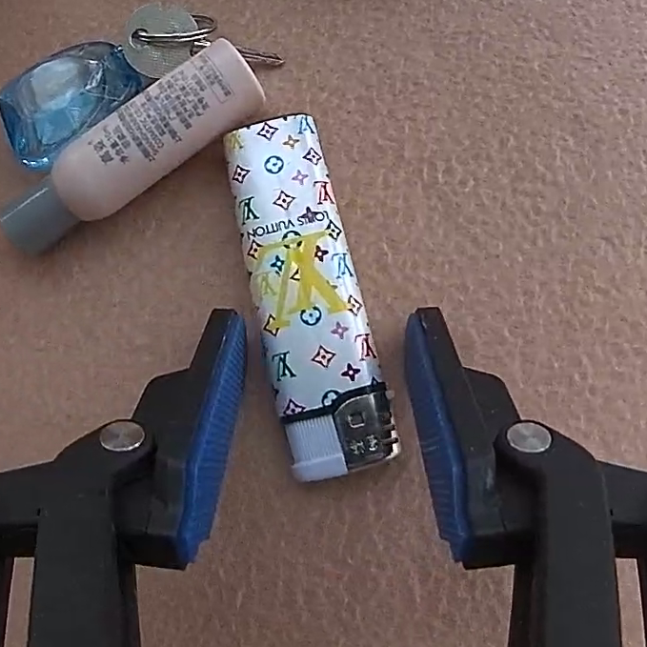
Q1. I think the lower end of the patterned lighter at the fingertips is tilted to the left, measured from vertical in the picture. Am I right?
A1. No

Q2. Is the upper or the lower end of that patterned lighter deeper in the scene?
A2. Upper

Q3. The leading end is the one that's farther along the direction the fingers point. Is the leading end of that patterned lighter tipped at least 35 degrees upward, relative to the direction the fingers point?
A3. Yes

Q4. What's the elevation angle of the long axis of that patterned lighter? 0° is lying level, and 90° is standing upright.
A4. 0 degrees

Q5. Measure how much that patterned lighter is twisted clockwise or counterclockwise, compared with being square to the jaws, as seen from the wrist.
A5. 16 degrees CCW

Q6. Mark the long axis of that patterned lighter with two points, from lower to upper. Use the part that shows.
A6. [348, 473] and [269, 119]

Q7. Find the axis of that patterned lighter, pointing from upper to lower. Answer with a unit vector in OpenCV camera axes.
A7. (0.22, 0.96, -0.16)

